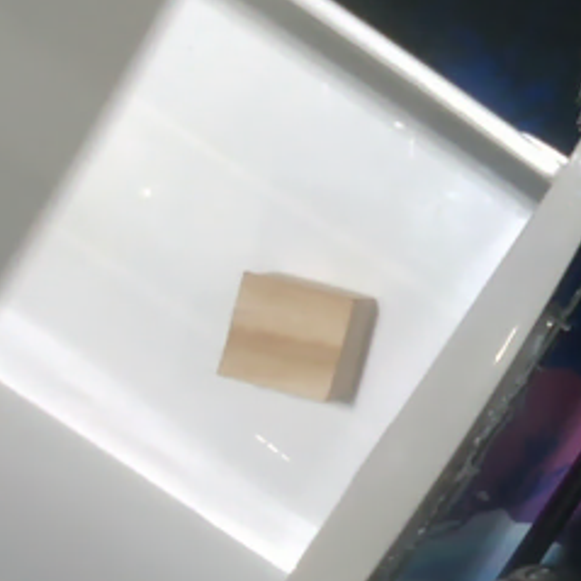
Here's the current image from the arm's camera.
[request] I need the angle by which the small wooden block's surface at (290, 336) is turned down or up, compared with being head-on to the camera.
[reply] 1 degree up
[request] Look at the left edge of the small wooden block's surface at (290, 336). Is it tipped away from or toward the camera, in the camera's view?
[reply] Away from the camera
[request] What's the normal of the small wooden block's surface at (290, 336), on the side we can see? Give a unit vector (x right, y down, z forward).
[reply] [-0.21, -0.07, -0.97]
